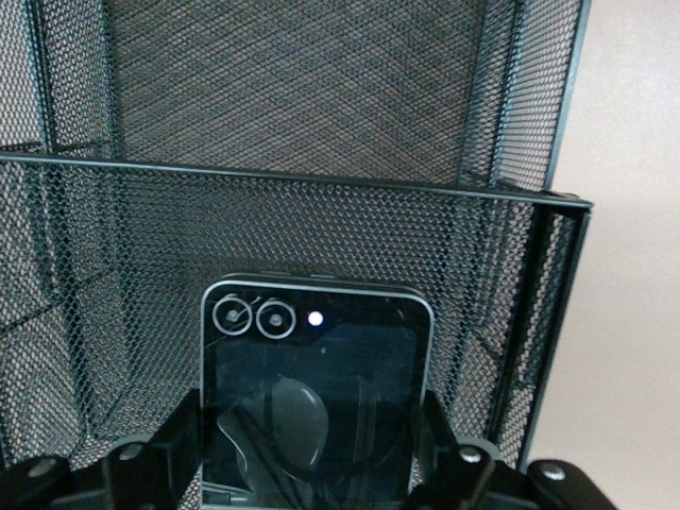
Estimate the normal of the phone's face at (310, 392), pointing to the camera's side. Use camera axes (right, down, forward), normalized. (0.02, 0.17, -0.98)
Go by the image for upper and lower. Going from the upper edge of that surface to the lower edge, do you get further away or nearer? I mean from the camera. Further away
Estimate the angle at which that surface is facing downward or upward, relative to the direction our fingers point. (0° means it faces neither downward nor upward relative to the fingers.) Down by 4°
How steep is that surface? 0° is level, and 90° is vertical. 7°
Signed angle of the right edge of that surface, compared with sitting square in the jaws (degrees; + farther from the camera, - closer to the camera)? 1
